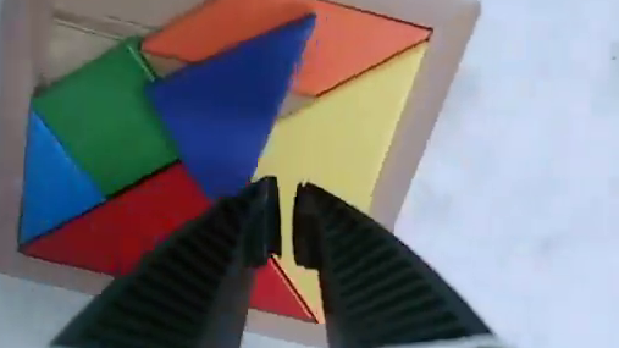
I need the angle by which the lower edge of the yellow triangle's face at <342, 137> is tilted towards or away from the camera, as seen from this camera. 25° away
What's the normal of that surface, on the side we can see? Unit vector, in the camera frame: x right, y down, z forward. [-0.02, 0.48, -0.87]
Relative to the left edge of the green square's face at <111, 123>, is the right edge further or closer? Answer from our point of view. closer
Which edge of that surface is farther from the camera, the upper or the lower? lower
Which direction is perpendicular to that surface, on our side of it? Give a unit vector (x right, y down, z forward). [-0.07, 0.46, -0.88]
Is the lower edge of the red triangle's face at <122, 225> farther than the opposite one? yes
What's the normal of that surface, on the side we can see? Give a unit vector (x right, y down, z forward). [-0.02, 0.50, -0.87]
